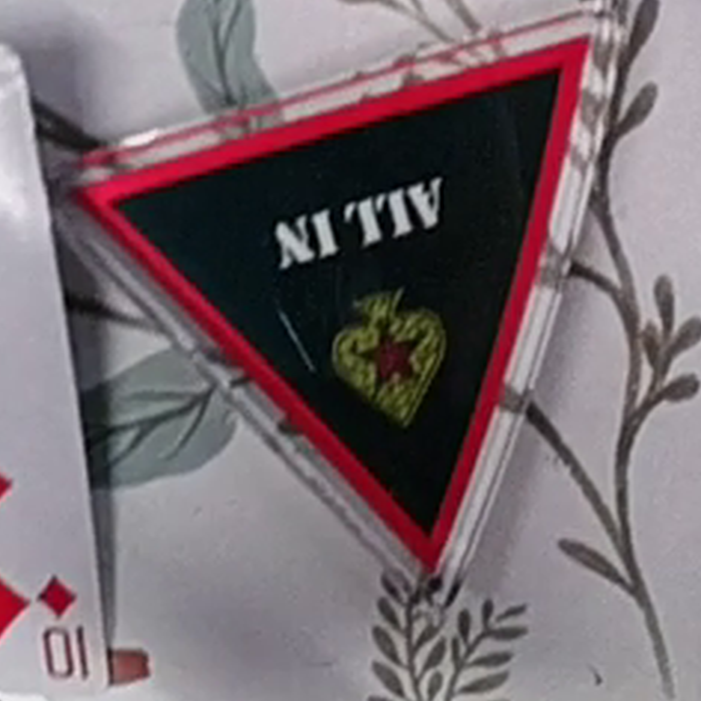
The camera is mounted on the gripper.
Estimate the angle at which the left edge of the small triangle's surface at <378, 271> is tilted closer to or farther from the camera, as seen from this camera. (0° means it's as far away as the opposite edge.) farther from the camera by 2°
